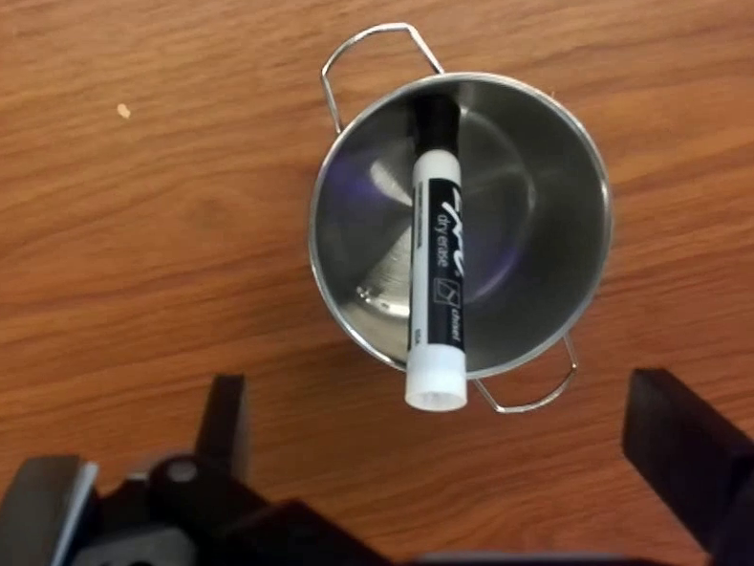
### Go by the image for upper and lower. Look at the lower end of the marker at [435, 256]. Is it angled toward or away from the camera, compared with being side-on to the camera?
Toward.

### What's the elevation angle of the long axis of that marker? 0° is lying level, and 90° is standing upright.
44°.

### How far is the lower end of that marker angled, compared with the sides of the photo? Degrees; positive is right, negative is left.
-1

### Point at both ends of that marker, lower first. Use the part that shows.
[433, 411] and [438, 94]

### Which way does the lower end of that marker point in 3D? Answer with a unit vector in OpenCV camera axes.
x=-0.05, y=0.84, z=-0.54

